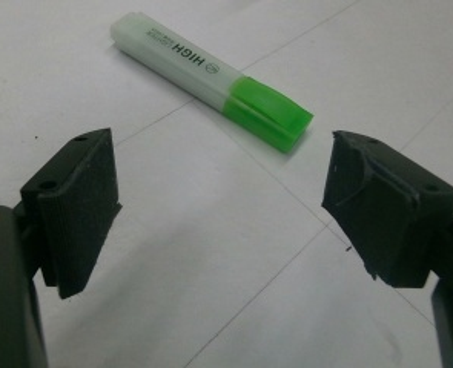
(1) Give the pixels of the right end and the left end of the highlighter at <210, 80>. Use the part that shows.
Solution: <300, 134> and <113, 21>
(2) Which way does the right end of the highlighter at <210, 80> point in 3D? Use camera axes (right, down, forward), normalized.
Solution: [0.81, 0.56, -0.17]
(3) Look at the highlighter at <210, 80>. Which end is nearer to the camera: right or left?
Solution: Right.
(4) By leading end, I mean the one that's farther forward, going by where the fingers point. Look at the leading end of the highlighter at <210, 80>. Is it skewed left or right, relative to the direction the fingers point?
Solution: Left.
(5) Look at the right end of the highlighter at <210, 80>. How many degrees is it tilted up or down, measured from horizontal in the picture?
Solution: Down by 31 deg.
